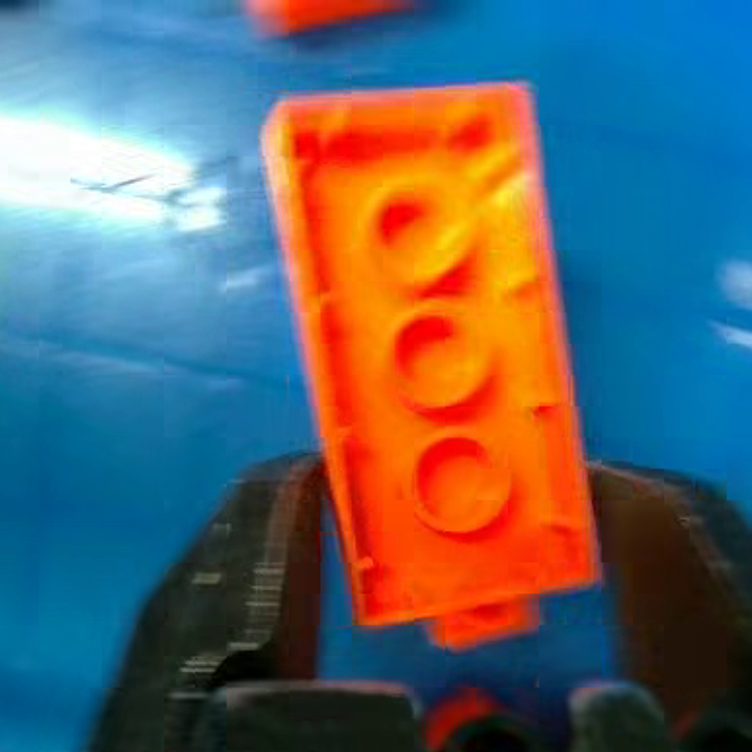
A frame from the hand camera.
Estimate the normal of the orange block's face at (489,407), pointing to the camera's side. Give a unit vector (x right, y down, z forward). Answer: (0.04, -0.02, -1.00)
